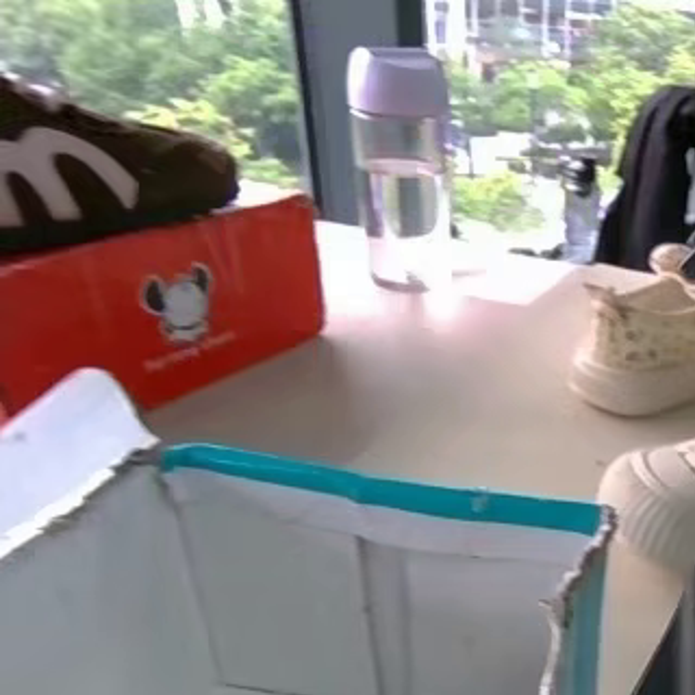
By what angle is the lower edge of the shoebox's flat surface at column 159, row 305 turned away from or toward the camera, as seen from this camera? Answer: Away by 10°.
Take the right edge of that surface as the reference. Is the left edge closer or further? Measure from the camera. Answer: Closer.
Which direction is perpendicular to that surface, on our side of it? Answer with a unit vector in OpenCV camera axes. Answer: (0.74, 0.17, -0.65)
